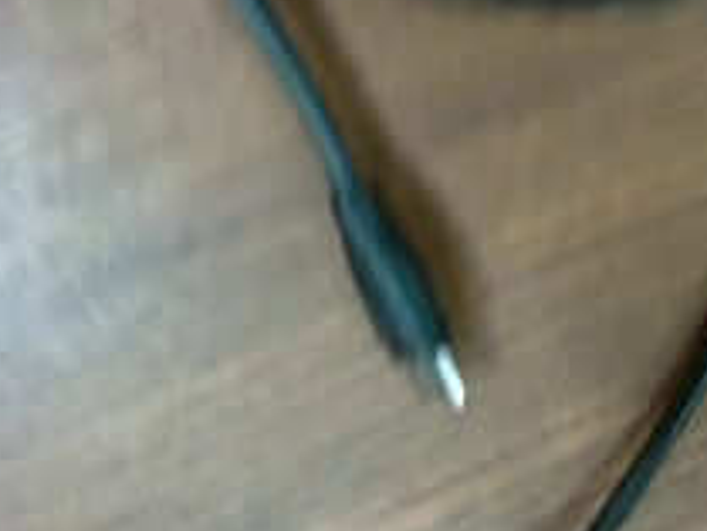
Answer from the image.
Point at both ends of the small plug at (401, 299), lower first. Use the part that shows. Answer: (457, 411) and (346, 186)
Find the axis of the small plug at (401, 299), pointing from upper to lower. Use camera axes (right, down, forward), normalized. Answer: [0.41, 0.83, 0.36]
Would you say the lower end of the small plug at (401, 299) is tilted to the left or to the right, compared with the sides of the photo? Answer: To the right.
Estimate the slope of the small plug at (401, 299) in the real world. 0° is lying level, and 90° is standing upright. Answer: 8 degrees.
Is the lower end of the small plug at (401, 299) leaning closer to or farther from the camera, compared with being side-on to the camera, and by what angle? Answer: Farther from the camera by 24 degrees.
